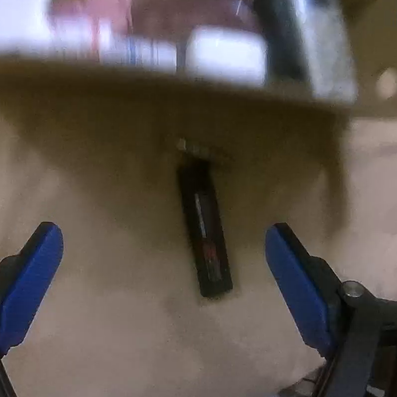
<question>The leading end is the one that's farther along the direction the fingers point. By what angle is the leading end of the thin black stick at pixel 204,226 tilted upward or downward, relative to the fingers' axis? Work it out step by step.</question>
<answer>Ends: upper 191,153; lower 217,298
Axis, lower to upper (right, down, forward): (-0.19, -0.98, 0.05)
Fingers: (-0.11, -0.44, 0.89)
Result: 60° up.</answer>
